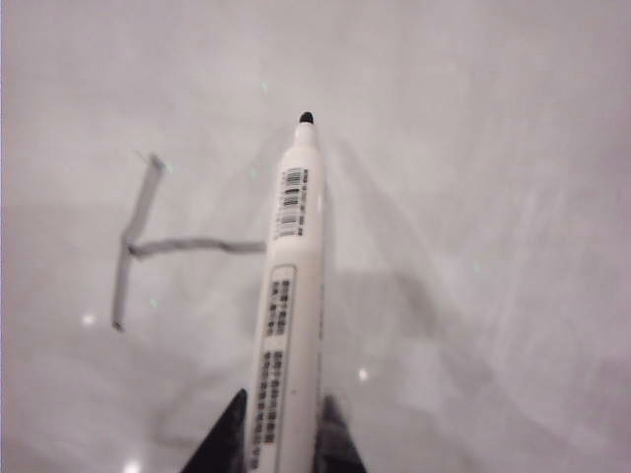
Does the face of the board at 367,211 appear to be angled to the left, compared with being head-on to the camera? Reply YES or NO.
YES
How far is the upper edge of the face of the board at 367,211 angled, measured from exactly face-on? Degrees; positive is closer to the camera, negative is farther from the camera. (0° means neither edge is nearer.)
15
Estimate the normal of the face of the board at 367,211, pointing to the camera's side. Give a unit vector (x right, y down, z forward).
x=-0.25, y=0.31, z=-0.92
